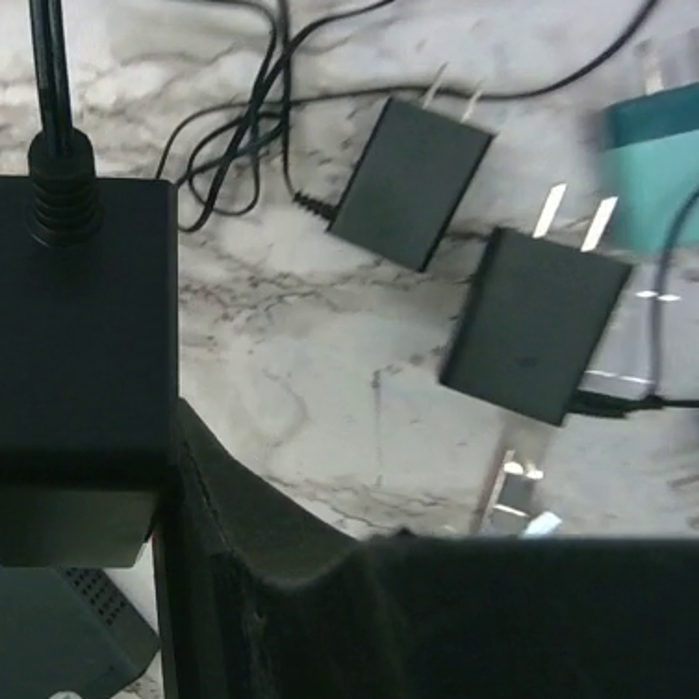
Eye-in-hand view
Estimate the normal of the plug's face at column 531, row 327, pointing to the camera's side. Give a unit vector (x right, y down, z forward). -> (-0.02, 0.16, -0.99)
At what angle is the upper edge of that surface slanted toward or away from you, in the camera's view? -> Toward by 8 degrees.
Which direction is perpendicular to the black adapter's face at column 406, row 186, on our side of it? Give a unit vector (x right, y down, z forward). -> (-0.08, 0.16, -0.98)
